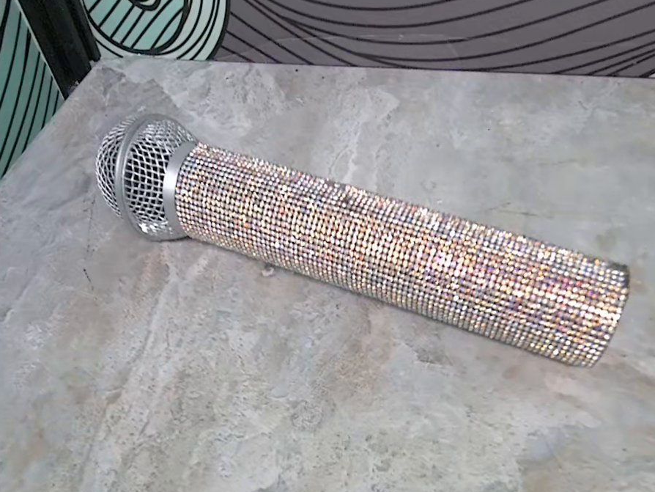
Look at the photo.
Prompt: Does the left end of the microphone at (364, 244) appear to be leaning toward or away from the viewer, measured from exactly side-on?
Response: away

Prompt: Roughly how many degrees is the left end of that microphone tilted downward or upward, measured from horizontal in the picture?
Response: up by 18°

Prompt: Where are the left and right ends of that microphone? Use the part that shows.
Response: (96, 158) and (616, 325)

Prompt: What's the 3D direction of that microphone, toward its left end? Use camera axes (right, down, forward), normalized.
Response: [-0.91, -0.26, 0.33]

